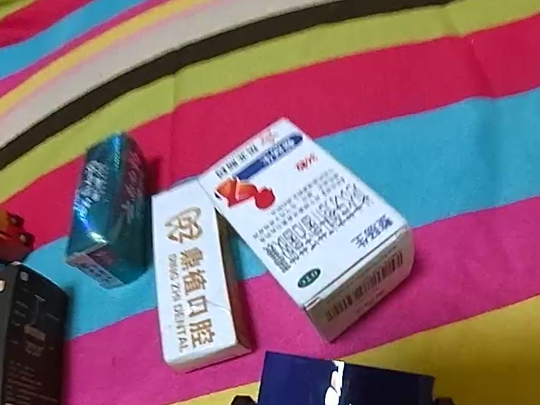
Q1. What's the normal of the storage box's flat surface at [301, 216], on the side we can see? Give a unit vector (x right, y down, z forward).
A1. [-0.28, -0.56, -0.78]

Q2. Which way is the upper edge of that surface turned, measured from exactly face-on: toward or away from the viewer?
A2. Away.

